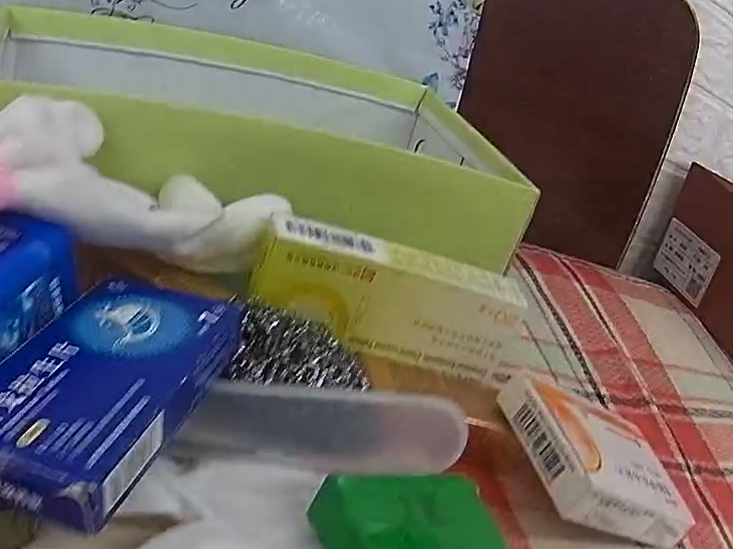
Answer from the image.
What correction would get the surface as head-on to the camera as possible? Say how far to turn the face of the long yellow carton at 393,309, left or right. Turn it 16 deg left
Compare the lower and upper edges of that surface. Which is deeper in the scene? Lower
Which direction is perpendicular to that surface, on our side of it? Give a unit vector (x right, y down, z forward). [0.22, 0.49, -0.84]
